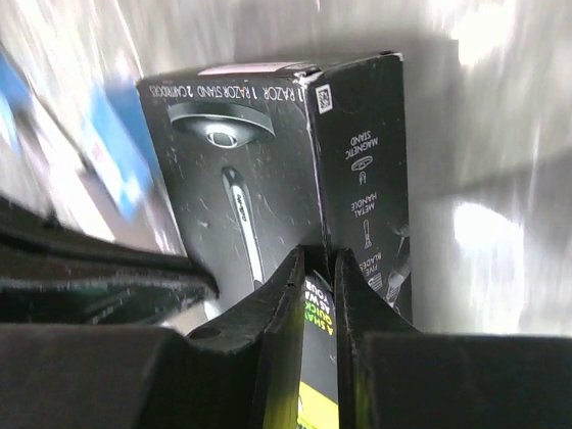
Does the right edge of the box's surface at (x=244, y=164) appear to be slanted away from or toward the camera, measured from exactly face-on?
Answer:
toward the camera
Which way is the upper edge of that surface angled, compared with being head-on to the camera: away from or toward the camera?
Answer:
toward the camera
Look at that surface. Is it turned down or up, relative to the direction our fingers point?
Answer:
up
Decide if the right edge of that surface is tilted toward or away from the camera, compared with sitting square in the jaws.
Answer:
toward the camera
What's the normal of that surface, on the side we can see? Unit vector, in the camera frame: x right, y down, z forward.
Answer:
[-0.71, 0.42, -0.57]
